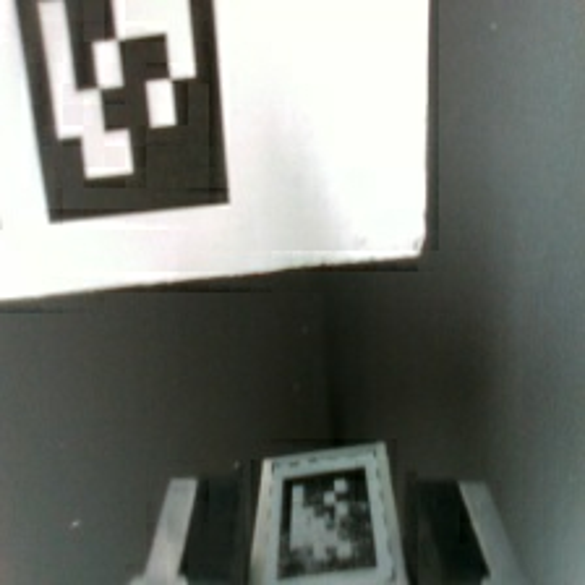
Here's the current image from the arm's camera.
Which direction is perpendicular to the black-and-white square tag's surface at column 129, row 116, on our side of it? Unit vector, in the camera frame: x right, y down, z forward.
x=-0.03, y=0.32, z=-0.95
